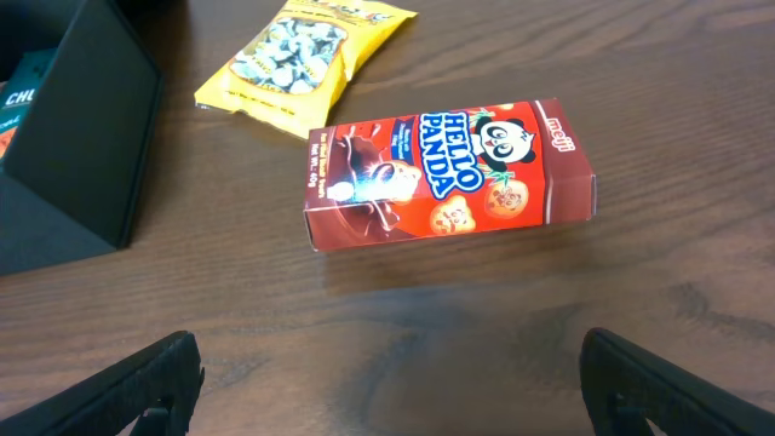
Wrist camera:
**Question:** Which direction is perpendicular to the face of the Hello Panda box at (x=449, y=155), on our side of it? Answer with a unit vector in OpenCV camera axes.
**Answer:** [-0.10, -0.55, -0.83]

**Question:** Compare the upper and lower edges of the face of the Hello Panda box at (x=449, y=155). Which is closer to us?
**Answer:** lower

